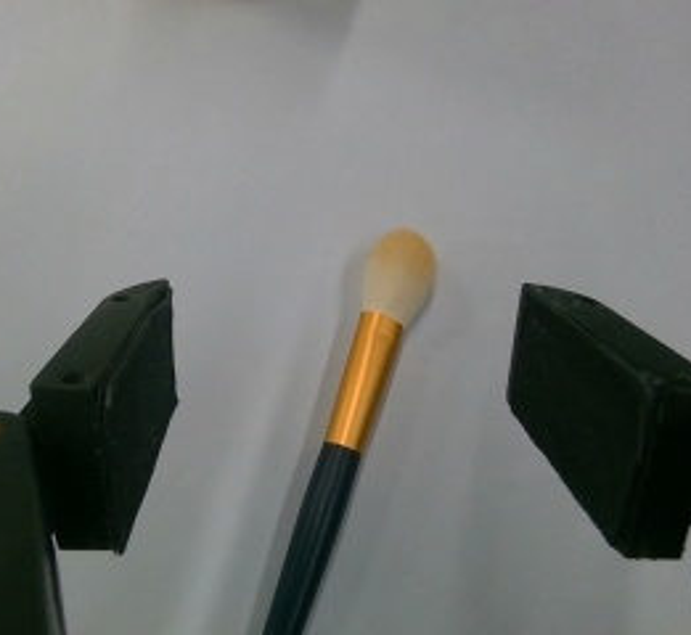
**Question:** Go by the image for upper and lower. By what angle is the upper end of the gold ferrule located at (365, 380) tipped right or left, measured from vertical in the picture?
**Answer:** 17 deg right

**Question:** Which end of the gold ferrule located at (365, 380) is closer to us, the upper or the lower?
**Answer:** The lower end

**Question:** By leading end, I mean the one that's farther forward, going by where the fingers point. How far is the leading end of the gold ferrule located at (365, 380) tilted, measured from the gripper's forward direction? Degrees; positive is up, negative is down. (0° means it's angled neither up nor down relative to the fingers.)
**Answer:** 49

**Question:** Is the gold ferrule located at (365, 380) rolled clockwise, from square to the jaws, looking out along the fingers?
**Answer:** Yes

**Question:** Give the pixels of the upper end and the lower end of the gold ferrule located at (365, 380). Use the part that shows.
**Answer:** (386, 315) and (345, 447)

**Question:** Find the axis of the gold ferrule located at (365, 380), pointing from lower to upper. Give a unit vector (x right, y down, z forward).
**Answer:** (0.29, -0.87, 0.40)

